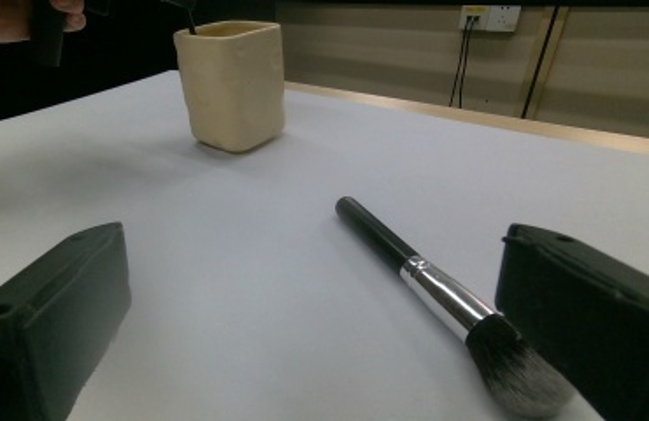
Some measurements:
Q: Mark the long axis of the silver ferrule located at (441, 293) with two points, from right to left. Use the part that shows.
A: (480, 326) and (405, 262)
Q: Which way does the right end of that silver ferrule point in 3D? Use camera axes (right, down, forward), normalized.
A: x=0.47, y=0.45, z=-0.76
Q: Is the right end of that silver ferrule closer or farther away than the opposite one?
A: Closer.
